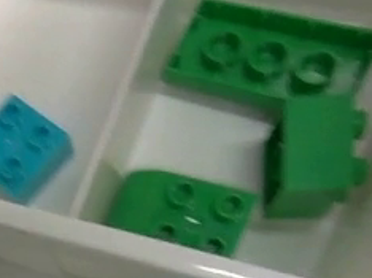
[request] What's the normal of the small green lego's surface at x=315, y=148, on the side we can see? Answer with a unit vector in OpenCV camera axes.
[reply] (0.11, -0.40, -0.91)
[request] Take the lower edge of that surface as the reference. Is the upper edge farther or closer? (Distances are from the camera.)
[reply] Farther
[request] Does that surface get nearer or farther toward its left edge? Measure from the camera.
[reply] Nearer
